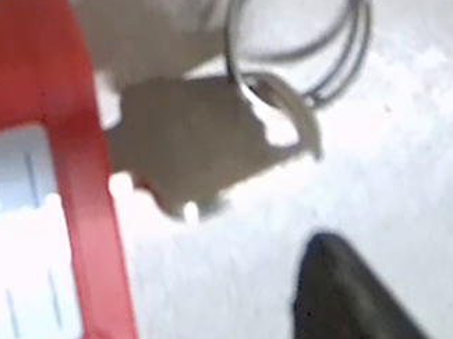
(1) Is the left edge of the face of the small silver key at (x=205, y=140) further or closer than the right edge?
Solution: closer
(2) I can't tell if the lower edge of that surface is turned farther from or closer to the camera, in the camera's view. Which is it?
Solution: farther
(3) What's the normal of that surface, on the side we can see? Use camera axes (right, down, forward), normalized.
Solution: [0.37, 0.51, -0.78]
